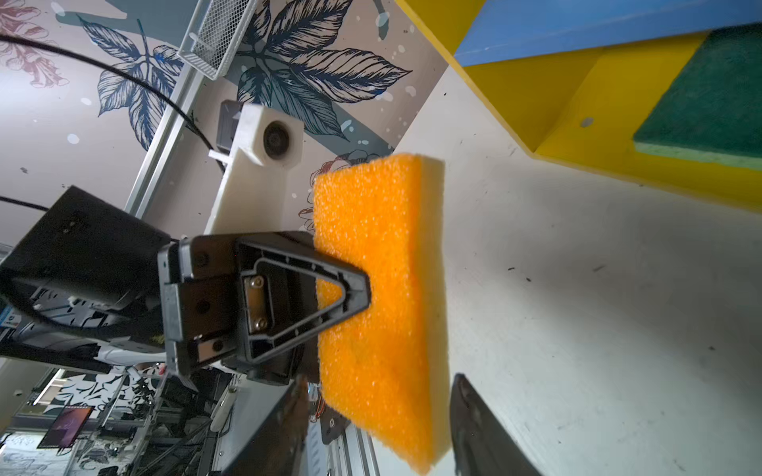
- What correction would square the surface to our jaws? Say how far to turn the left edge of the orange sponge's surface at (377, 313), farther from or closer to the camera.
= turn it 42° closer to the camera
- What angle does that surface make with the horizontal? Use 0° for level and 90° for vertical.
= 31°
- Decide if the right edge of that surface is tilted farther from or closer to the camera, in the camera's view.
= closer to the camera
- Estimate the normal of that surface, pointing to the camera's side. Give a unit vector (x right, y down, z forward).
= x=-0.66, y=0.07, z=-0.75
